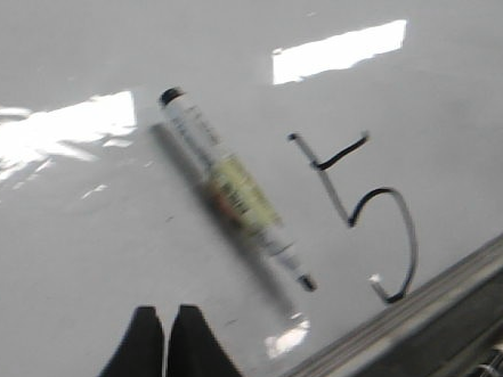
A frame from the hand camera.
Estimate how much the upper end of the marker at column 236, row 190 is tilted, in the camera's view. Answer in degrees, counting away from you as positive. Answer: 4
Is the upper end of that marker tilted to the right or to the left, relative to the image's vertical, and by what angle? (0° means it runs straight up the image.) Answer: to the left by 36°
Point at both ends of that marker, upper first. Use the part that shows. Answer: column 164, row 92 and column 310, row 292
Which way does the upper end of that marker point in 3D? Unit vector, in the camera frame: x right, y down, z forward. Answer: x=-0.58, y=-0.81, z=0.06
